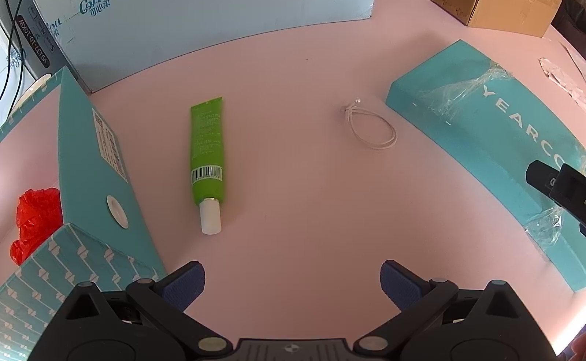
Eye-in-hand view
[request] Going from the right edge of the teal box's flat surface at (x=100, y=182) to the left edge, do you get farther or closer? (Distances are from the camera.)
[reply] closer
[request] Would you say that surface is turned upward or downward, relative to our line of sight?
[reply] up
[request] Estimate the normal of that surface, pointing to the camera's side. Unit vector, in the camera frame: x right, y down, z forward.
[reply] (0.81, -0.53, 0.25)
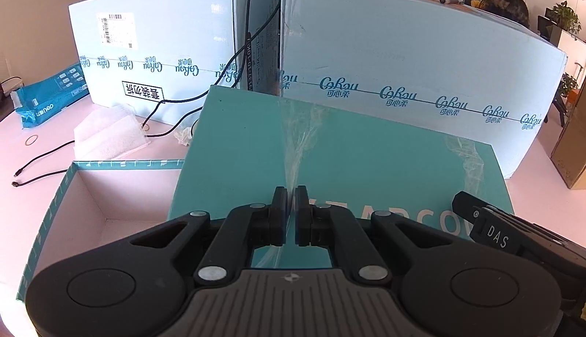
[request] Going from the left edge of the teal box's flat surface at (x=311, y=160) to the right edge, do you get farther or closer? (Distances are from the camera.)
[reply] farther
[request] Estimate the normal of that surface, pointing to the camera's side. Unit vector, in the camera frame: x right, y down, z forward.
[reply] (0.17, -0.48, -0.86)
